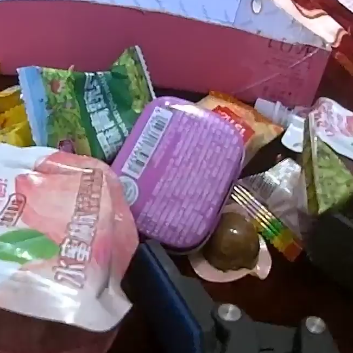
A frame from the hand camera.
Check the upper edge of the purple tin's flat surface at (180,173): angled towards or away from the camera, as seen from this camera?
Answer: Away from the camera.
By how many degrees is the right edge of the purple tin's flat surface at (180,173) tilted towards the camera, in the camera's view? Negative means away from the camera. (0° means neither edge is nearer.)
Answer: -7
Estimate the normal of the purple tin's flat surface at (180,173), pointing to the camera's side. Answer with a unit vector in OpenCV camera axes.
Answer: x=0.10, y=-0.34, z=-0.93
